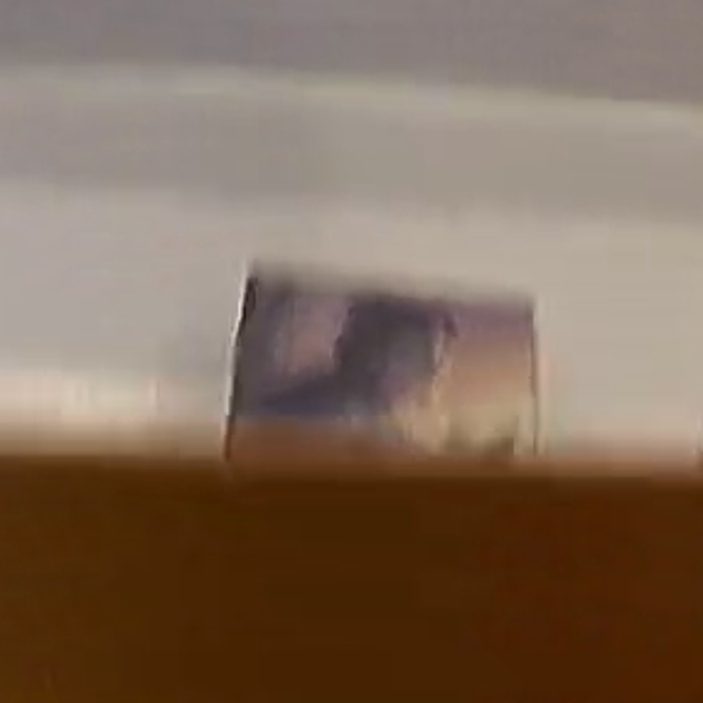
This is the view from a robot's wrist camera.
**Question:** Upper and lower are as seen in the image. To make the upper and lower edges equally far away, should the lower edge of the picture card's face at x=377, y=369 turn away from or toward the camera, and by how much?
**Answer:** turn it away from the camera by 43°

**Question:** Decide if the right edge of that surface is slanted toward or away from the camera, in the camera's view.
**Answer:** away from the camera

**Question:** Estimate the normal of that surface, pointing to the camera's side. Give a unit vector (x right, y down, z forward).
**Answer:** x=0.12, y=-0.68, z=-0.72

